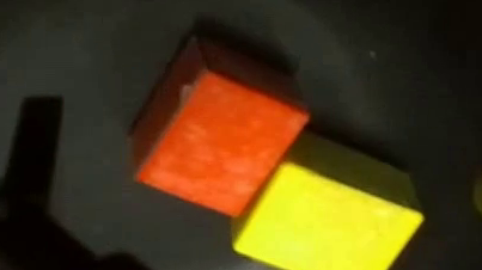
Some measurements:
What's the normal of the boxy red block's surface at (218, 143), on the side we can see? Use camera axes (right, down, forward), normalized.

x=0.16, y=0.55, z=-0.82

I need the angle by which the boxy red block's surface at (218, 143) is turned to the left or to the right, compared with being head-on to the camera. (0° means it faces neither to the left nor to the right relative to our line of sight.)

Right by 10 deg.

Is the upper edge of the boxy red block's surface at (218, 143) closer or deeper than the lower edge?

Closer.

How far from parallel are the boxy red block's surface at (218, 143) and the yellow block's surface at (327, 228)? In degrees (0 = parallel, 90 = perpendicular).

4 deg.

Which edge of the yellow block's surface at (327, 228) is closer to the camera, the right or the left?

Left.

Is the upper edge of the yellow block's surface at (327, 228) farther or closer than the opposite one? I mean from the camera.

Closer.

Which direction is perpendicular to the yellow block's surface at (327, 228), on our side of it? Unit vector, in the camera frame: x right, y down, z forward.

x=0.09, y=0.54, z=-0.84

